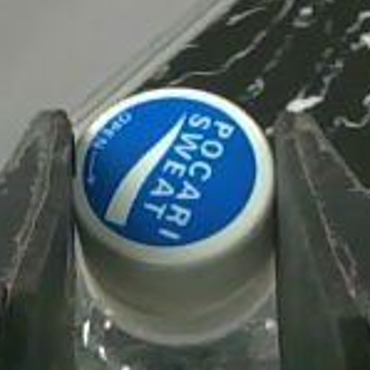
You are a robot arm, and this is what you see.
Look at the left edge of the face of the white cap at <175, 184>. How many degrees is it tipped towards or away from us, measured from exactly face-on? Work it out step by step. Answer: Normal (right, down, forward): (-0.03, -0.50, -0.87)
Result: Away from us by 3 degrees
